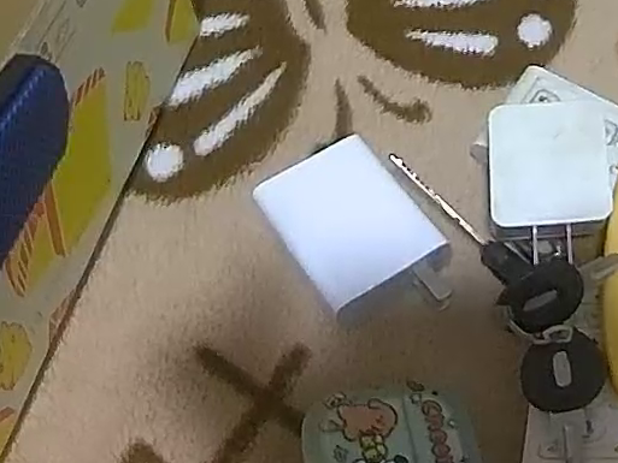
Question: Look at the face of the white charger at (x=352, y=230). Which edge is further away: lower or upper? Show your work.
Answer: Normal (right, down, forward): (-0.10, -0.42, -0.90)
Result: Upper

